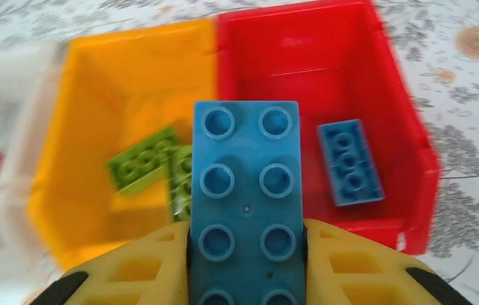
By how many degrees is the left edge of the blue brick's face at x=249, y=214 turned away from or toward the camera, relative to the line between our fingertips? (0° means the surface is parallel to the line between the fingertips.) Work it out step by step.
Normal (right, down, forward): (-0.03, -0.09, -1.00)
Line between the fingertips: (1.00, -0.02, -0.01)
Result: Away from the camera by 1°.
